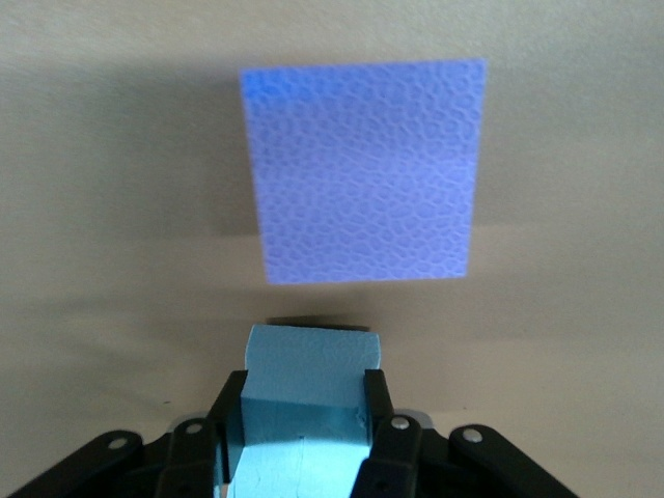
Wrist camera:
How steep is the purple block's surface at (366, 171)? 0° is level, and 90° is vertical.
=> 1 deg
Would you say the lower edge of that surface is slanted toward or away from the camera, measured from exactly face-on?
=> away
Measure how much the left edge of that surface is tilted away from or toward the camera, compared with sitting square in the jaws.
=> away by 1 deg
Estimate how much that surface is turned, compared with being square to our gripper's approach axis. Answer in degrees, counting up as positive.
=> -17
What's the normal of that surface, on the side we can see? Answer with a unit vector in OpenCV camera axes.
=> x=0.00, y=0.40, z=-0.92
